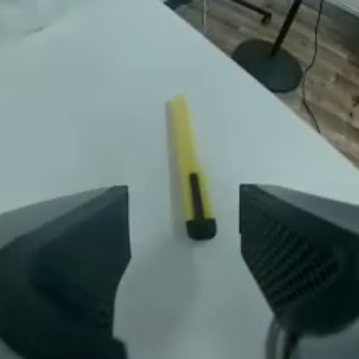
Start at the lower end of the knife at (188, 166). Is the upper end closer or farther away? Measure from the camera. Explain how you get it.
Ends: upper (173, 97); lower (204, 240)
Axis, lower to upper (right, down, forward): (-0.17, -0.88, 0.44)
Result: Farther away.

